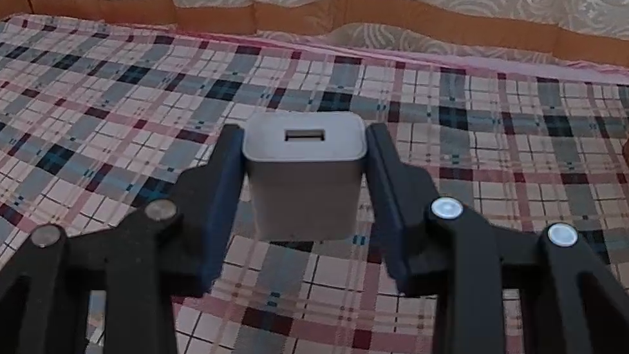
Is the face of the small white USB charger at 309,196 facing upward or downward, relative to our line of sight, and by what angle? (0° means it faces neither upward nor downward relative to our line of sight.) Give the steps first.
Normal (right, down, forward): x=0.02, y=0.76, z=-0.65
Result: 53 degrees down

